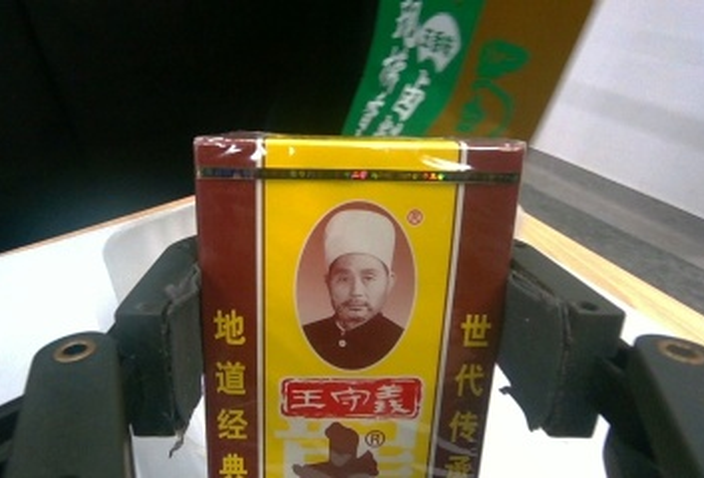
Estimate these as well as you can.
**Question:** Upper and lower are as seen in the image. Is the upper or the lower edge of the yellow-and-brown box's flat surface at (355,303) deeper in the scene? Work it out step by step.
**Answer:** Normal (right, down, forward): (0.11, 0.21, -0.97)
Result: The lower edge

